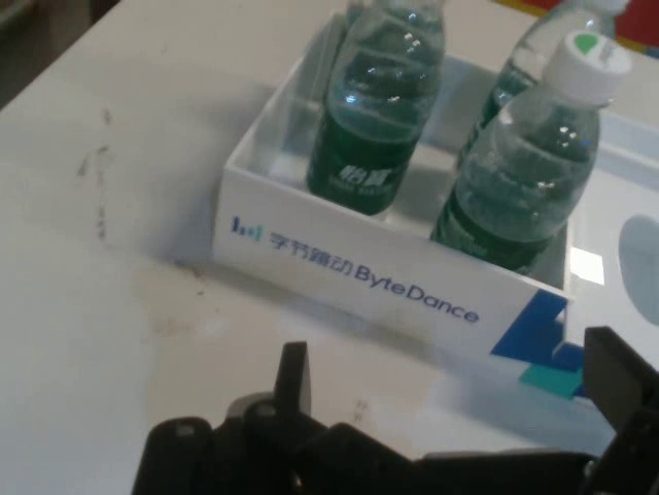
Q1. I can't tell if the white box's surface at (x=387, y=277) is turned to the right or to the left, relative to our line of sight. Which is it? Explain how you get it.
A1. Normal (right, down, forward): x=-0.28, y=0.67, z=-0.69
Result: left

